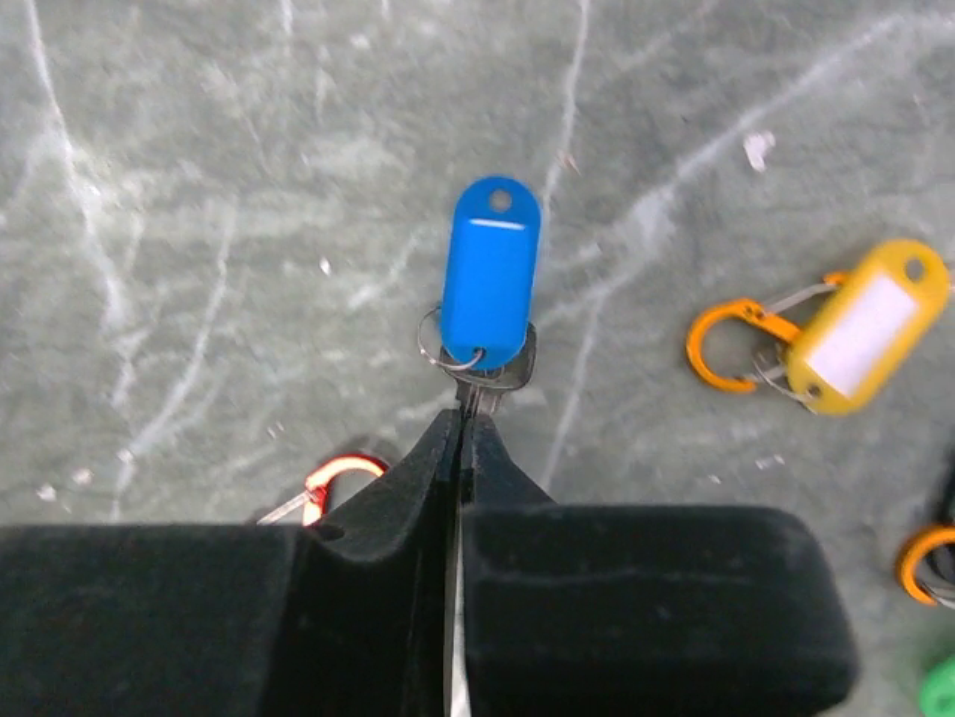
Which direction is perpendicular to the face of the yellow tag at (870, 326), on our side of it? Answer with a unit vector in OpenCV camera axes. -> (-0.01, 0.00, -1.00)
